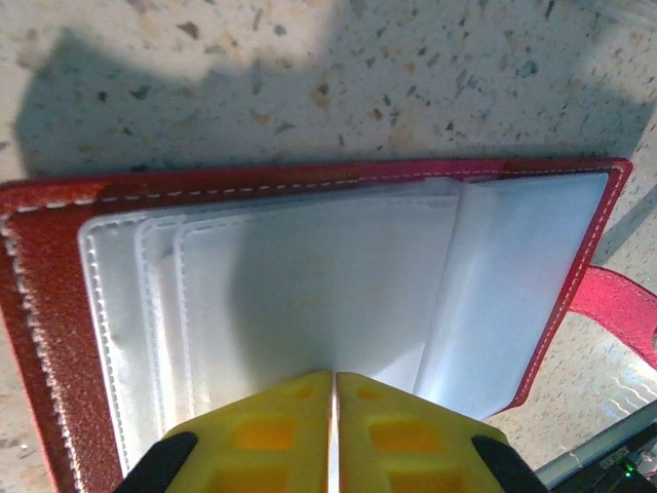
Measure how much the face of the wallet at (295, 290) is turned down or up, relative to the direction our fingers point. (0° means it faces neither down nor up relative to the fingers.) down by 2°
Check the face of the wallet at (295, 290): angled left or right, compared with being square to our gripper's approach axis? right
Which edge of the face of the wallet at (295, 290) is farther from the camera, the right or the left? right
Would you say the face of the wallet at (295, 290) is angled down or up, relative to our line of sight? down
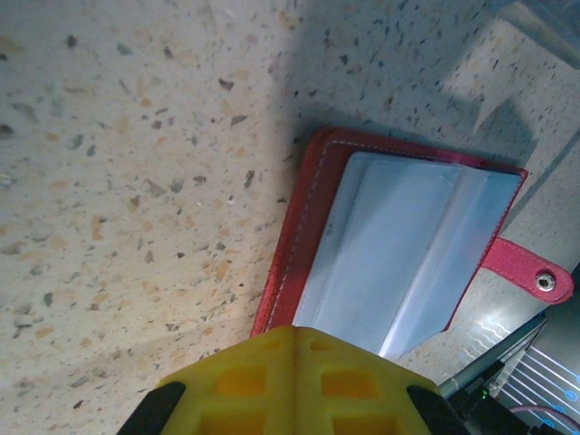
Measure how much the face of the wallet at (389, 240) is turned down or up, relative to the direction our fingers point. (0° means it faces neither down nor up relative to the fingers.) down by 5°
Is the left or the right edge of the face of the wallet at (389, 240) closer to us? left
